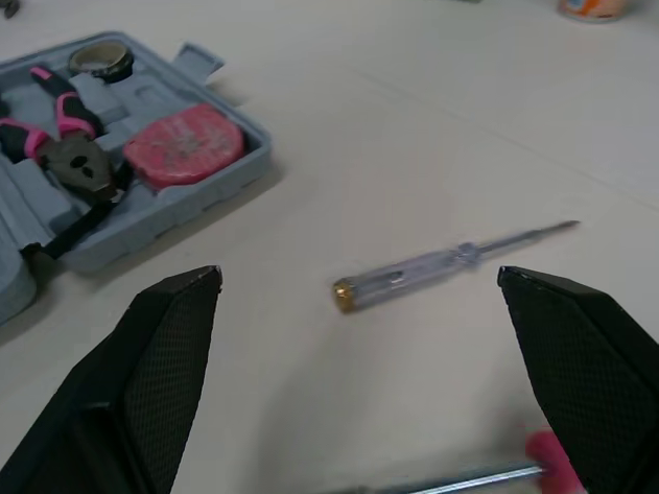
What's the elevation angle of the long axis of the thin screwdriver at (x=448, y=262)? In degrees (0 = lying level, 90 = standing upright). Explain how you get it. Ends: right (x=578, y=220); left (x=334, y=299)
Axis, left to right (right, down, forward): x=0.93, y=-0.26, z=0.26
Up: x=0.03, y=-0.65, z=-0.76
Result: 0 deg
